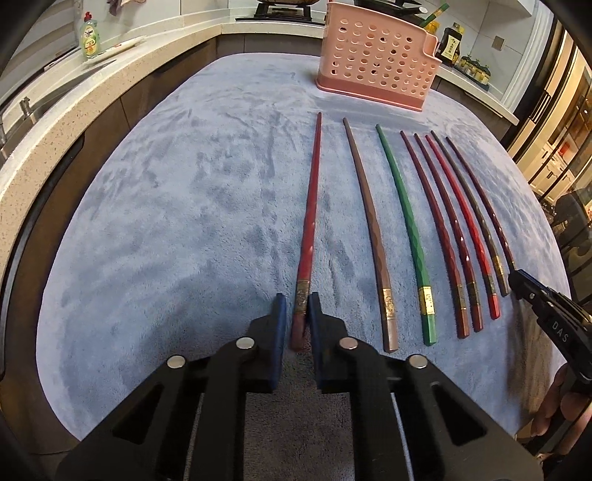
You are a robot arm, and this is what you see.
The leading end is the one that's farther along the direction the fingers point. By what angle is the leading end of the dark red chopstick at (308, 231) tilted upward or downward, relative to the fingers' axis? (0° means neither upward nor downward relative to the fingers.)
Upward by 44 degrees.
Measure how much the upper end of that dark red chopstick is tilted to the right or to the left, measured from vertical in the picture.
To the right by 6 degrees.
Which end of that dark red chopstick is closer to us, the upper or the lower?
The lower end.
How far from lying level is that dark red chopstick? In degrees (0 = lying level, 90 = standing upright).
0 degrees.
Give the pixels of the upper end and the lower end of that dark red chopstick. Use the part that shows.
(319, 112) and (295, 350)
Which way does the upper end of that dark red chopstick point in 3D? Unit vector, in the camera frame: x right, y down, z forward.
(0.11, -0.85, 0.51)
